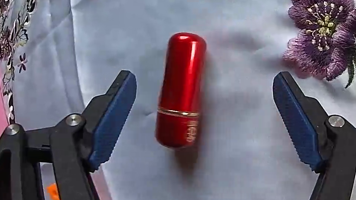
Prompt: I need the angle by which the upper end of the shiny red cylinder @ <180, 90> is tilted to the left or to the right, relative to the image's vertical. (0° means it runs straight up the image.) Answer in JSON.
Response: {"direction": "right", "degrees": 7}

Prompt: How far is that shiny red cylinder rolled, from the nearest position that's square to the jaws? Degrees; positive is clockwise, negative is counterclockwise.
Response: 8

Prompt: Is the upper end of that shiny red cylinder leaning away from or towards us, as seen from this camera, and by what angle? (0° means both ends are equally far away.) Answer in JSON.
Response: {"direction": "towards", "degrees": 2}

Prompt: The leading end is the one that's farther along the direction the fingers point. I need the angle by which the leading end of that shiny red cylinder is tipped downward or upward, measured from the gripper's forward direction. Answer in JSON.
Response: {"direction": "up", "degrees": 57}

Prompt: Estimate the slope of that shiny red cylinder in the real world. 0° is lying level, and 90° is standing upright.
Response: 2 degrees.

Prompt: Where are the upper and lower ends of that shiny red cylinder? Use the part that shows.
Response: <188, 33> and <173, 148>

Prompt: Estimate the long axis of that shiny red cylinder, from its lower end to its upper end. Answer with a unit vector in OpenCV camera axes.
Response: x=0.13, y=-0.99, z=-0.08

